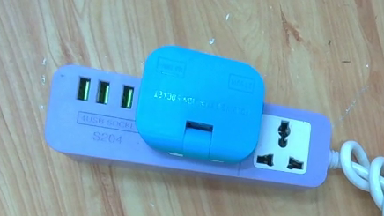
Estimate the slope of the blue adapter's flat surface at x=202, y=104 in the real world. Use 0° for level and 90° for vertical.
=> 1°.
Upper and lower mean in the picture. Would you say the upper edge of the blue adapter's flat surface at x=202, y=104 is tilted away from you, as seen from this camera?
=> Yes.
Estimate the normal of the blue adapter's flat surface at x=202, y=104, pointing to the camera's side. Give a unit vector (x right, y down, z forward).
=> [-0.01, -0.25, -0.97]
